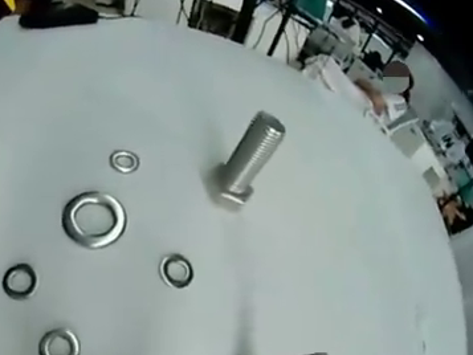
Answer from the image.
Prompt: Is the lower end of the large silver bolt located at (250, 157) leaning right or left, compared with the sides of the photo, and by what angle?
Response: 31° left

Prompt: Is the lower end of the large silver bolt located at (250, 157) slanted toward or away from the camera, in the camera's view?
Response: away from the camera

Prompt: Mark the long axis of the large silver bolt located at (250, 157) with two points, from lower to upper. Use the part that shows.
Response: (224, 198) and (273, 116)

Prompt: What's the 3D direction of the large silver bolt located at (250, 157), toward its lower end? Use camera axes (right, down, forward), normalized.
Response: x=-0.46, y=0.67, z=0.59

